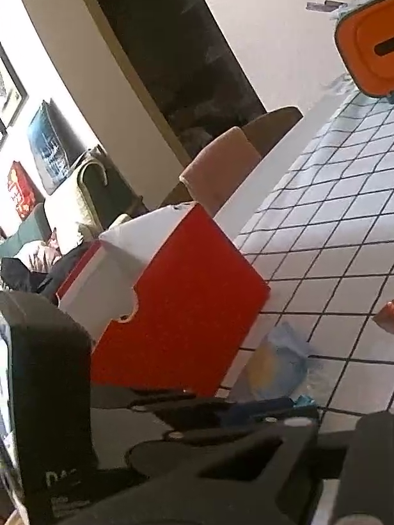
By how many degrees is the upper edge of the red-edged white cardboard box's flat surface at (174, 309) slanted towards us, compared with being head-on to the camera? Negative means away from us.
-1
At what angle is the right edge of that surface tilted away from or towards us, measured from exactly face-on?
27 degrees away
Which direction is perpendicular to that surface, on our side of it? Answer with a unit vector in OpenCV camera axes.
(0.50, -0.08, -0.86)
